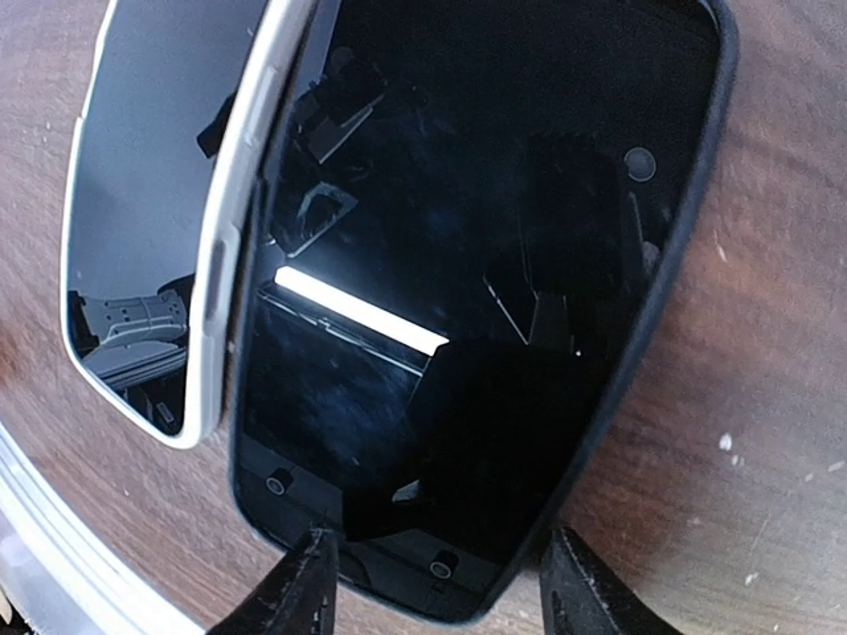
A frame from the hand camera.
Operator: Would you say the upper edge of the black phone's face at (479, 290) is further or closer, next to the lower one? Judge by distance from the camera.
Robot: Closer.
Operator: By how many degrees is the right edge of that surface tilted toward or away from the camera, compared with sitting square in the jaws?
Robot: 18 deg toward.
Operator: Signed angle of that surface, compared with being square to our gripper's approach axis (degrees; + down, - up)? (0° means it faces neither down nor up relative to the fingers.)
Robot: -12
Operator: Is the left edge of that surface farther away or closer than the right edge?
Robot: Farther away.
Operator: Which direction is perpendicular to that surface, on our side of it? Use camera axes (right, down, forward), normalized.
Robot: x=-0.33, y=0.20, z=-0.92
